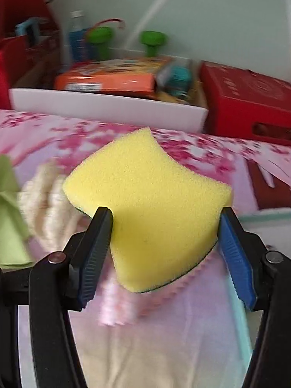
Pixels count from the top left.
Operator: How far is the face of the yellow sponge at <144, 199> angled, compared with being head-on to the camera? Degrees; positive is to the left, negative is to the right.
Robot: 17
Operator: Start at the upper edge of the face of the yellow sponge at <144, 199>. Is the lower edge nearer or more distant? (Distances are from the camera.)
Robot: Nearer.
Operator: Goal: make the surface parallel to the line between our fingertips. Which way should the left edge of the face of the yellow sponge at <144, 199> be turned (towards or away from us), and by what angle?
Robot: Turn it 12° towards us.
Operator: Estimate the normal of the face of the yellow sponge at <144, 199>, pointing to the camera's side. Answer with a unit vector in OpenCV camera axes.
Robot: [-0.24, -0.55, -0.80]
